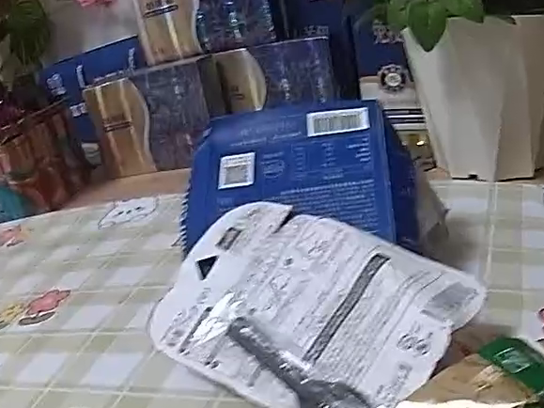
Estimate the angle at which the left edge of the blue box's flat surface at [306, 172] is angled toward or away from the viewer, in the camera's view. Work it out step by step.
Normal (right, down, forward): (-0.23, -0.55, -0.80)
Result: away by 13°

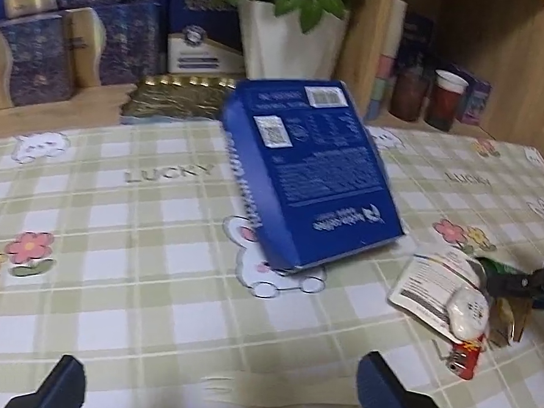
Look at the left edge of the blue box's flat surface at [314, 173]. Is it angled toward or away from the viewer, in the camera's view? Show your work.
Normal (right, down, forward): (0.40, -0.34, -0.85)
Result: toward

